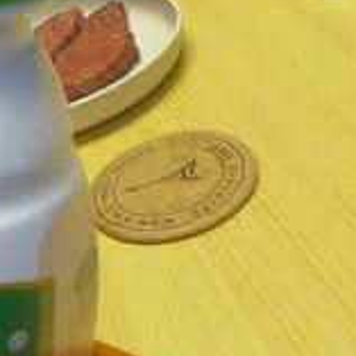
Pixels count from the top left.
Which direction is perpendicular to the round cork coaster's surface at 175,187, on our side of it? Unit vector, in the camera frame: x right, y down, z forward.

x=-0.25, y=-0.79, z=-0.56

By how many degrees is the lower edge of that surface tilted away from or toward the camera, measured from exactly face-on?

54 degrees toward

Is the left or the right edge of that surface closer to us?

right

